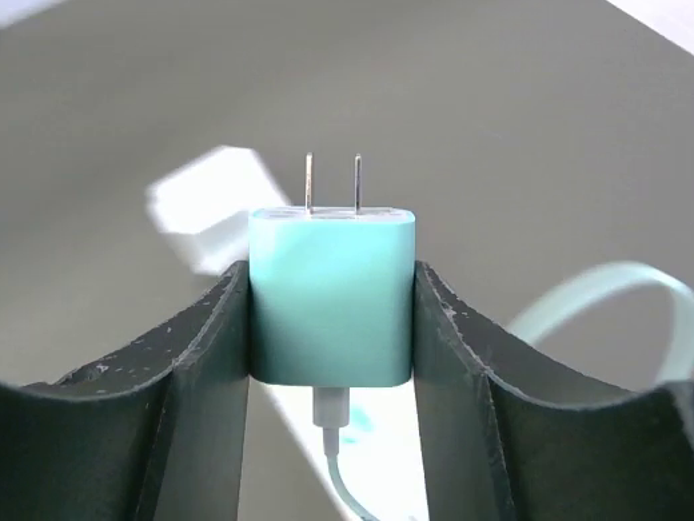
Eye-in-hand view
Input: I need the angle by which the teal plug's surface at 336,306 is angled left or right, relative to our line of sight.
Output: 0 deg
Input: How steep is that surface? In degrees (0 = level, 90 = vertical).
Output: 35 deg
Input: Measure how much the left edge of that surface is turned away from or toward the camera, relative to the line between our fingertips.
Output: 1 deg toward the camera
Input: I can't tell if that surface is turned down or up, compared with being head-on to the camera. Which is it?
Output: down
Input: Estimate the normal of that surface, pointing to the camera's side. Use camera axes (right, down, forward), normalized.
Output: (0.03, 0.18, -0.98)
